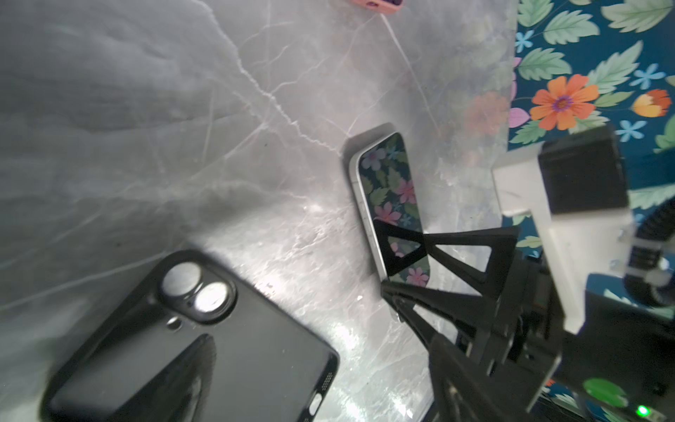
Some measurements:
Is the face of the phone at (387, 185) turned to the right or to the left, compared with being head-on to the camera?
To the right.
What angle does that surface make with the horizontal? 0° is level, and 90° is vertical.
7 deg.
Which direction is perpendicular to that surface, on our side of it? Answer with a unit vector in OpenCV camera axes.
[0.61, 0.09, -0.79]
